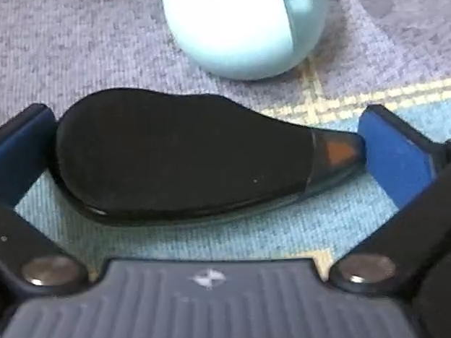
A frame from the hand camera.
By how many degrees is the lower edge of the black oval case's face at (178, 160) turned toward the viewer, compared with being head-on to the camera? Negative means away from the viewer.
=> 17
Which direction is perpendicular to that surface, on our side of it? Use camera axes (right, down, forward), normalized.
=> [0.05, -0.28, -0.96]
